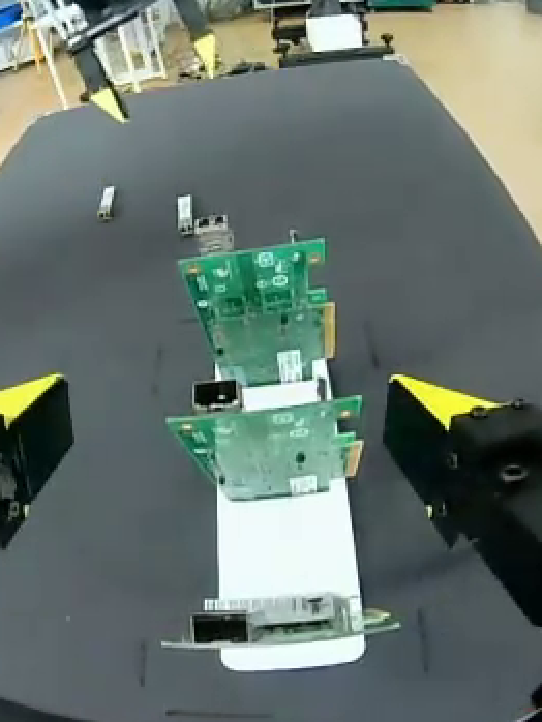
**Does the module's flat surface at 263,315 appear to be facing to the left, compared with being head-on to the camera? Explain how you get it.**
Normal (right, down, forward): (0.10, 0.84, -0.53)
Result: No

